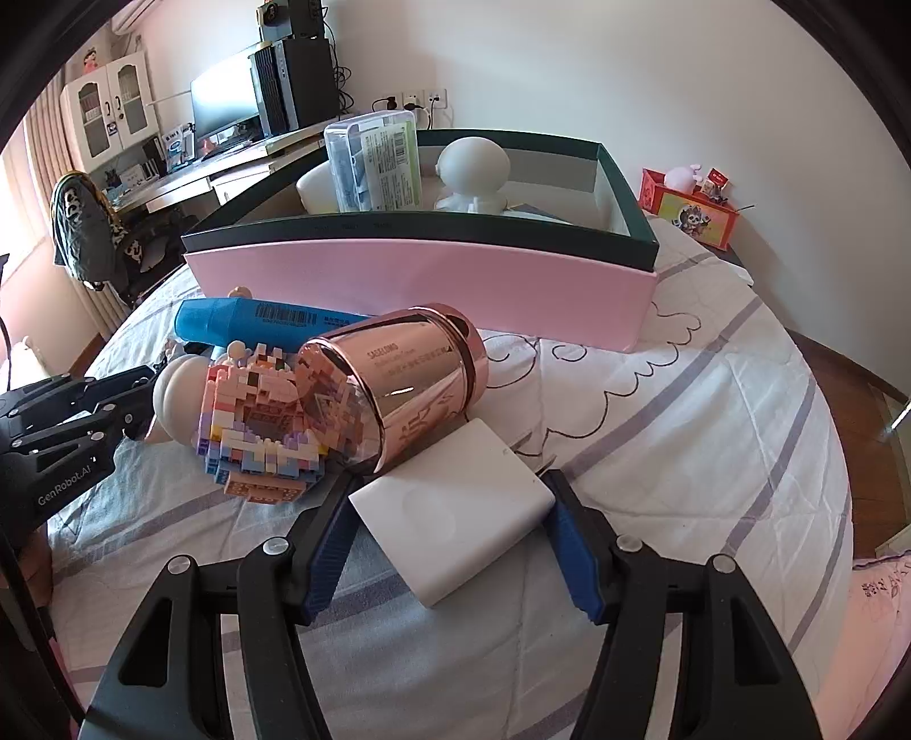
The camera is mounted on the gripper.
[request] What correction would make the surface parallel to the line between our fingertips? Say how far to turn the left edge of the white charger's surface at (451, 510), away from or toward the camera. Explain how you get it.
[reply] Normal (right, down, forward): (0.00, -0.63, -0.78)
Line between the fingertips: (1.00, 0.00, 0.02)
Result: turn it toward the camera by 1 degree
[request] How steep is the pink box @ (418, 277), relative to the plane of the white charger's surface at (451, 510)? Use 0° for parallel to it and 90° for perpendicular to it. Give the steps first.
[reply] Ends: right (650, 321); left (184, 268)
Axis, left to right (right, down, forward): (0.97, 0.19, -0.18)
Other normal: (0.00, -0.63, -0.78)
Result: 1 degree
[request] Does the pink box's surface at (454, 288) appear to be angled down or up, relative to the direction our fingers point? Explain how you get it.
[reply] Normal (right, down, forward): (-0.25, 0.71, -0.65)
Fingers: (-0.02, -0.20, 0.98)
Result: down
